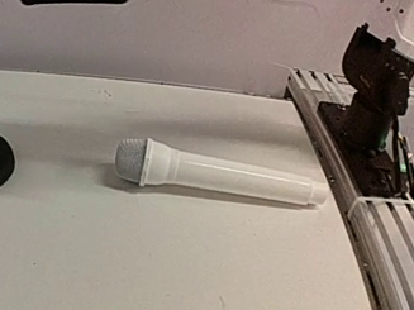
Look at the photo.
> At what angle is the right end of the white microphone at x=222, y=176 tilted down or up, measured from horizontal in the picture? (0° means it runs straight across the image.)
10° down
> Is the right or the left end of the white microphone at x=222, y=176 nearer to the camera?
left
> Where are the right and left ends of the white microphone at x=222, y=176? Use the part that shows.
x=328, y=195 and x=115, y=157
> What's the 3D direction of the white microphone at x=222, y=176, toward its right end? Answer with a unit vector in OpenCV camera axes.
[0.96, 0.17, 0.20]
